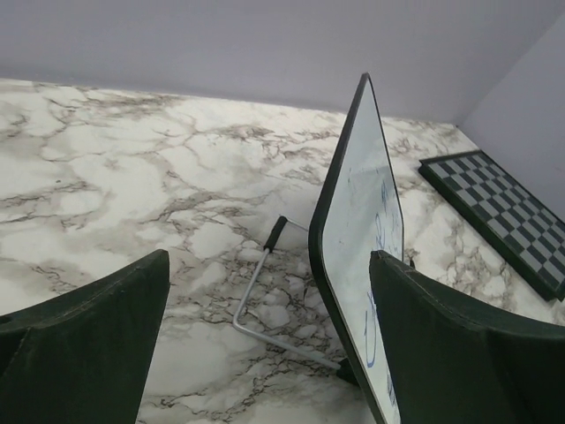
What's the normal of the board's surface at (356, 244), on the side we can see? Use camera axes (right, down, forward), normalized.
x=0.89, y=-0.14, z=-0.43
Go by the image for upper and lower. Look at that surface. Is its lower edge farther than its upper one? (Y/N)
N
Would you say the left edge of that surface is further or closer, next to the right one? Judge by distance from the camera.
Closer.
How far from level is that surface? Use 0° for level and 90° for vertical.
43°.
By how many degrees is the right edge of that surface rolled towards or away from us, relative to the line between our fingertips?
64° away from us.
